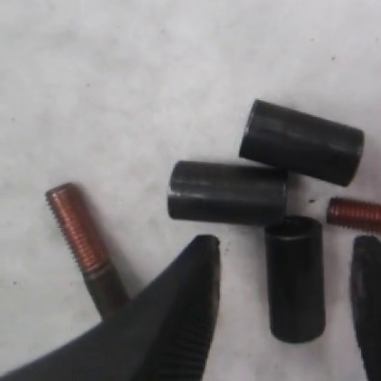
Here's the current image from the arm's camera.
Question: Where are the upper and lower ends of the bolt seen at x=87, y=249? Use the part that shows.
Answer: x=59, y=186 and x=116, y=312

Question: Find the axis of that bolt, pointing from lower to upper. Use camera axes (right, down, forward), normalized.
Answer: (-0.41, -0.91, -0.03)

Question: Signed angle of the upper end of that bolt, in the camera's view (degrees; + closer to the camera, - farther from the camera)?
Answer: 3

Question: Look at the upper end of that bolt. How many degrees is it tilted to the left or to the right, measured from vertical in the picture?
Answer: 24° left

